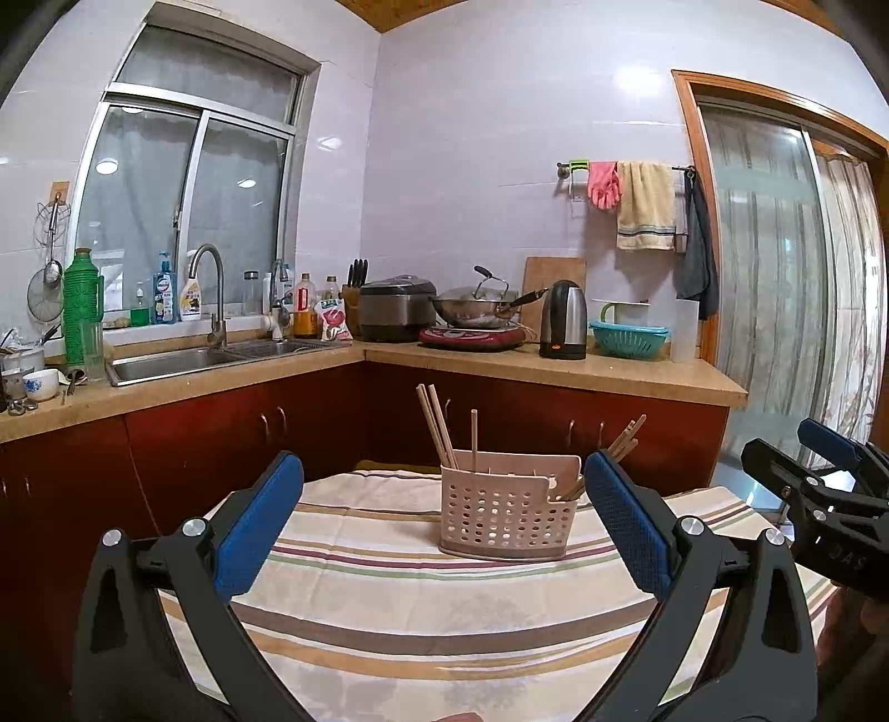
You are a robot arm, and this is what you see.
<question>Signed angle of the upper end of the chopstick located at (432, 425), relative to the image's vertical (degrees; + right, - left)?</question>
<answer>-18</answer>
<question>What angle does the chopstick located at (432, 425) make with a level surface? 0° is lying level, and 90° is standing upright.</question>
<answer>73°</answer>
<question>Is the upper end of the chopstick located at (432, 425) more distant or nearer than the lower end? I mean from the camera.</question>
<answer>nearer</answer>
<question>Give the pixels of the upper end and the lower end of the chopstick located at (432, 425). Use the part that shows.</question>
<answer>(419, 384) and (446, 466)</answer>
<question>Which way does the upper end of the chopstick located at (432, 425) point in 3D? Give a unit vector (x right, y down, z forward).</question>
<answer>[-0.28, -0.94, -0.21]</answer>
